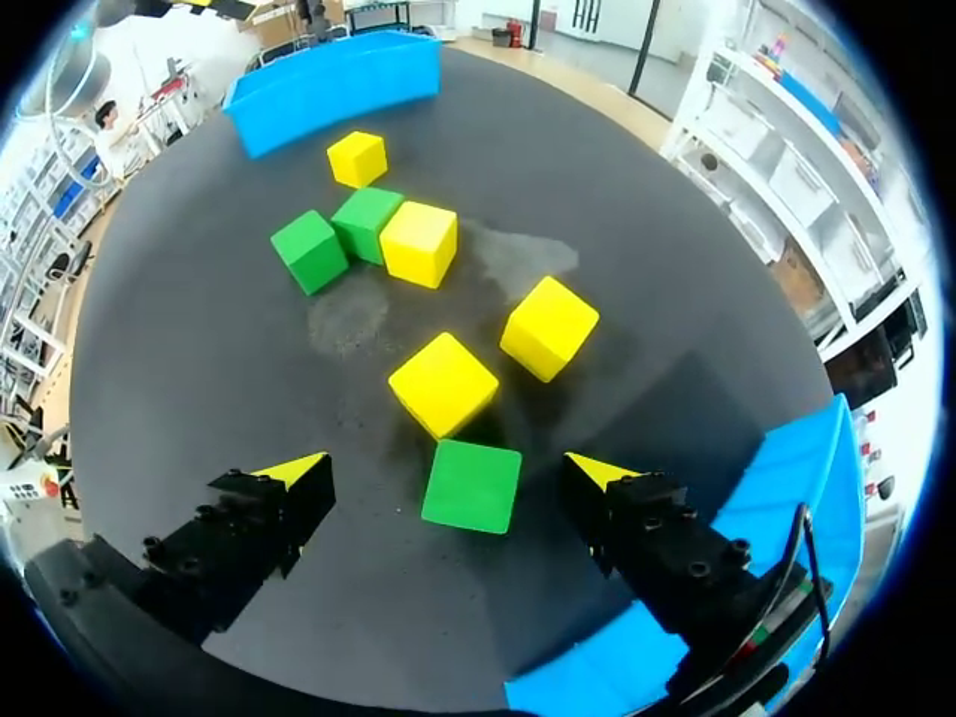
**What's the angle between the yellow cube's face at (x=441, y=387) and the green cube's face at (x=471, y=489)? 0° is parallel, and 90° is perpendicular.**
8°

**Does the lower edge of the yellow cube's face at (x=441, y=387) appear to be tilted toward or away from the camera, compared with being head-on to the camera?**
toward the camera

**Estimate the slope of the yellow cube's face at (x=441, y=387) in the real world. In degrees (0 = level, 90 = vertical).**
6°

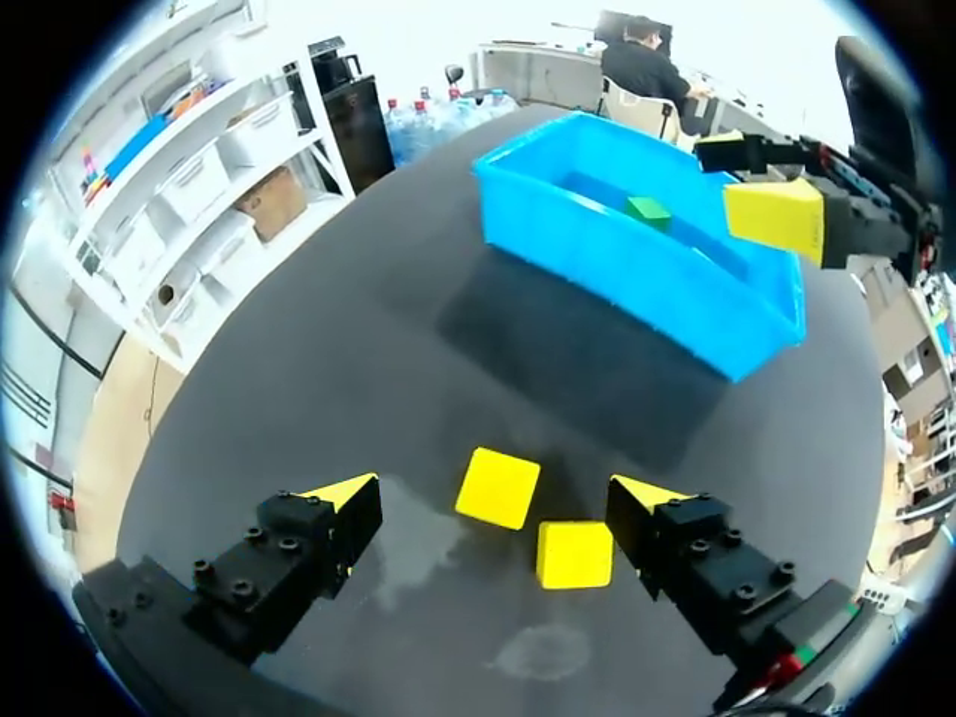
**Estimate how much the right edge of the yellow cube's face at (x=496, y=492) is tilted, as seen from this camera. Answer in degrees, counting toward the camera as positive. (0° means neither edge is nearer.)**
0

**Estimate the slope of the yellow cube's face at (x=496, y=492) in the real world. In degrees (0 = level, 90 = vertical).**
1°

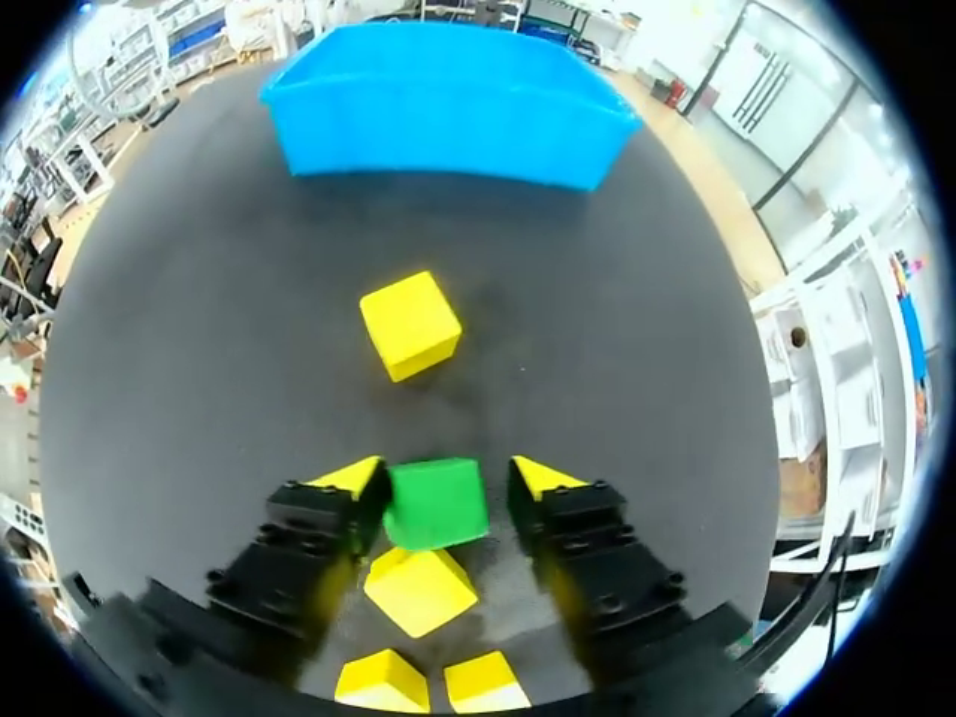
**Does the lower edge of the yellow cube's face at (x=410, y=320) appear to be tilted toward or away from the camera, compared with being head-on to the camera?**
toward the camera

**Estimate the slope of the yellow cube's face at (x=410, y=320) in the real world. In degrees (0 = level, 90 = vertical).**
3°

